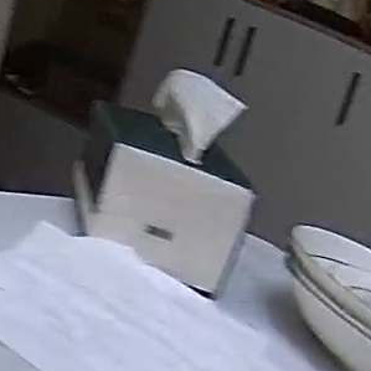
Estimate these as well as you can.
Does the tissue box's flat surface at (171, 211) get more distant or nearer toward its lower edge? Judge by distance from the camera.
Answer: More distant
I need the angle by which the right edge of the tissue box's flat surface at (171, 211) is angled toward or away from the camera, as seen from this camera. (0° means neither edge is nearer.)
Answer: 7 deg away
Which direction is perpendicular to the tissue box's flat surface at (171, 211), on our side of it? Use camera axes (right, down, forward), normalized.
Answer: (0.13, 0.26, -0.96)
